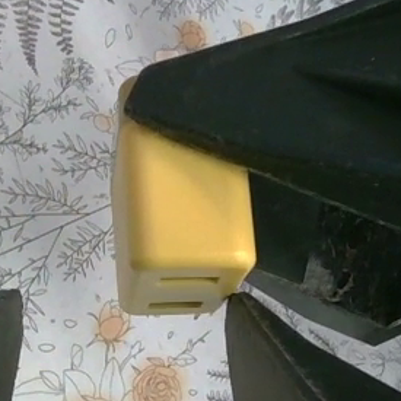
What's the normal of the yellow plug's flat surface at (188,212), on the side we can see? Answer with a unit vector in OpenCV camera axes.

[0.20, -0.25, -0.95]

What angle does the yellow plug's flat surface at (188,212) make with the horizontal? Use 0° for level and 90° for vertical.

24°

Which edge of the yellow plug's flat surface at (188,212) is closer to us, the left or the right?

the left edge

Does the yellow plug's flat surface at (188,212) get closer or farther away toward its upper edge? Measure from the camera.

farther away

